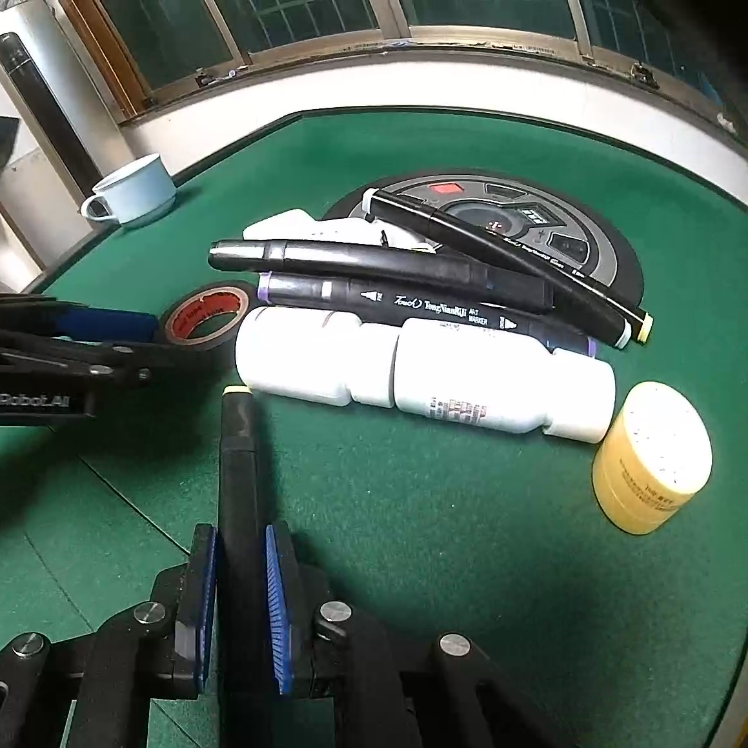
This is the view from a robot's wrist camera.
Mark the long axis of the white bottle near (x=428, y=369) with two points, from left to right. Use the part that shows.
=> (x=236, y=344) and (x=613, y=410)
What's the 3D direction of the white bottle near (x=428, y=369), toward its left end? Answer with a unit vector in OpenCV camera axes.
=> (-0.97, -0.14, 0.21)
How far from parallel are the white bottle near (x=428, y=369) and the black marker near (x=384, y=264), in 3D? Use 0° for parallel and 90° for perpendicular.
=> 5°
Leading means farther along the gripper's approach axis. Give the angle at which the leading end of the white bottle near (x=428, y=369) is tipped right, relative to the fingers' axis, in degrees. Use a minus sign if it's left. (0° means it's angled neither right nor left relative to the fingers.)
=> -57
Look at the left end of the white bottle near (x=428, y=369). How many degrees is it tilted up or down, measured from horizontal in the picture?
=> Up by 10°
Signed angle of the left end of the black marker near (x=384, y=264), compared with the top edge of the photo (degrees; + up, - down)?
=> 8
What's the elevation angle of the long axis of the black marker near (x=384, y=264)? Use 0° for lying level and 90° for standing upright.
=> 6°
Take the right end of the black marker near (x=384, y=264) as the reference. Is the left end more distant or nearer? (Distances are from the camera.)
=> More distant
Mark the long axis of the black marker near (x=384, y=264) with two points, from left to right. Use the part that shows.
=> (x=209, y=253) and (x=553, y=300)
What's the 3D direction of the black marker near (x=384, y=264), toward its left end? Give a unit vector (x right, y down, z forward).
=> (-0.98, -0.18, 0.12)
